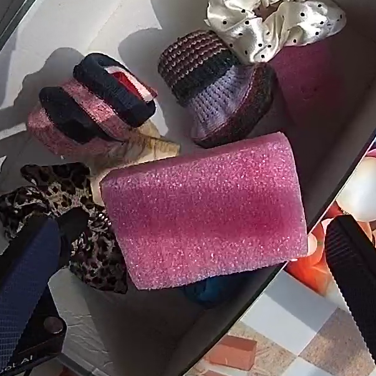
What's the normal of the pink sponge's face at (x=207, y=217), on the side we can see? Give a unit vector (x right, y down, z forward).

(-0.11, 0.23, -0.97)

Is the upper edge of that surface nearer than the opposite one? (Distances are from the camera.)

yes

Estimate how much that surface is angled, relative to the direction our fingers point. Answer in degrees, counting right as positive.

-6

